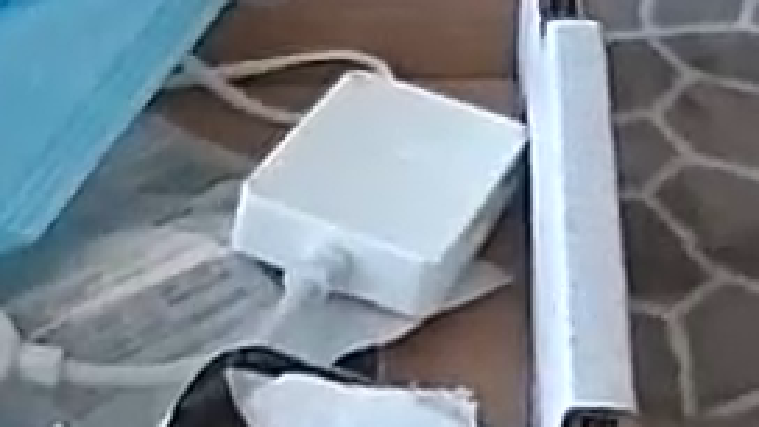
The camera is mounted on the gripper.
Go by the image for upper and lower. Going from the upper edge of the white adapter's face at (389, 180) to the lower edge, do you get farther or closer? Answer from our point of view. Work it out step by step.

Normal (right, down, forward): x=0.01, y=-0.79, z=-0.61
Result: closer

